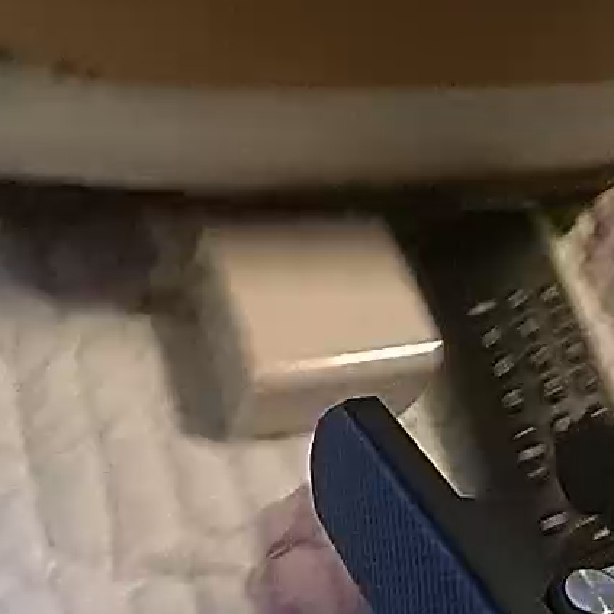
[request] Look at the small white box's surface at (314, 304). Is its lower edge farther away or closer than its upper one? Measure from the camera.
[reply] Closer.
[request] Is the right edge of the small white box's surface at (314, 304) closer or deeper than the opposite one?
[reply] Deeper.
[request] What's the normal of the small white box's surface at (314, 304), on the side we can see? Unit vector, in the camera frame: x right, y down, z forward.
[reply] (0.30, -0.57, -0.76)
